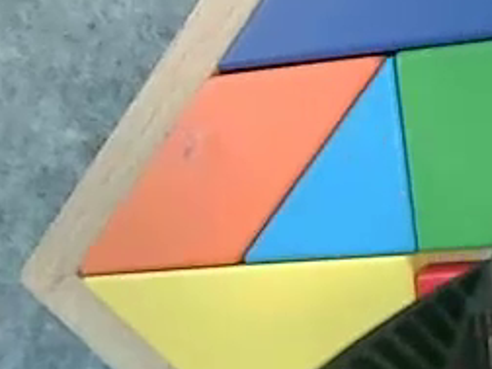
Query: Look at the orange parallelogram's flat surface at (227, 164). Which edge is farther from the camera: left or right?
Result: the left edge
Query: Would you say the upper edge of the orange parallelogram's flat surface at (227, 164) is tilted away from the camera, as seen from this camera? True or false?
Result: false
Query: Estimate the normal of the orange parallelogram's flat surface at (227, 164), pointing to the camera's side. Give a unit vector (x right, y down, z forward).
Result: [-0.52, 0.14, -0.84]
